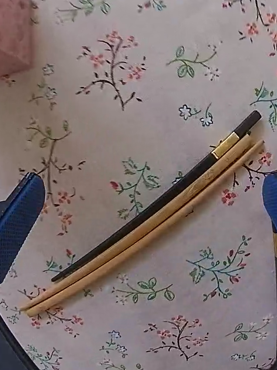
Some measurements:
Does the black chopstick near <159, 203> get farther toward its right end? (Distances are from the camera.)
nope

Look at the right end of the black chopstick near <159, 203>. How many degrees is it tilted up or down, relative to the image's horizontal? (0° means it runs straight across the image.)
39 deg up

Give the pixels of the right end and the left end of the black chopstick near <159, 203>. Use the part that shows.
<259, 112> and <52, 281>

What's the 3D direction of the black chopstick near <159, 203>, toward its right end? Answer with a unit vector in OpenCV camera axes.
(0.74, -0.63, -0.24)

